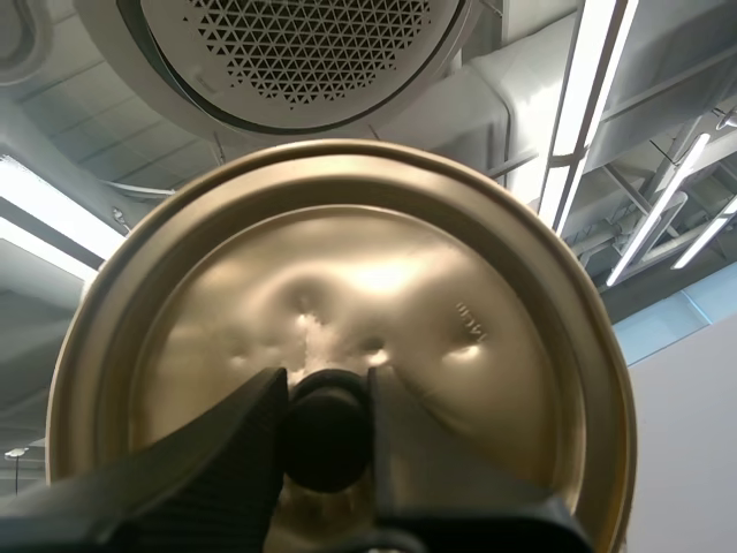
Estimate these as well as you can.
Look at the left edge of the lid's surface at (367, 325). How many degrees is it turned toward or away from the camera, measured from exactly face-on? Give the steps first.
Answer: Normal (right, down, forward): x=-0.08, y=-0.11, z=-0.99
Result: 5° away from the camera
